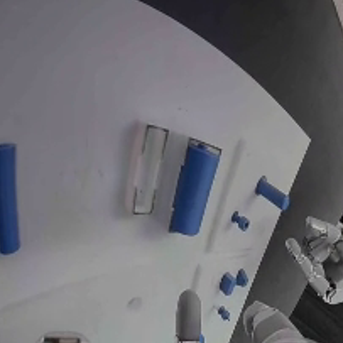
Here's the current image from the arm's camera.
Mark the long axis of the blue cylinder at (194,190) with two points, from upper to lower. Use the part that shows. (206,145) and (183,236)
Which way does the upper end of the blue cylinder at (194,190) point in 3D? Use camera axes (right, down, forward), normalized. (0.24, -0.95, -0.21)
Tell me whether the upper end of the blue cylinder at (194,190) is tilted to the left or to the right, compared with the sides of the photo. Right
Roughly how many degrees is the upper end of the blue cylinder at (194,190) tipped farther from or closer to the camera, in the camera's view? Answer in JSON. {"direction": "closer", "degrees": 14}
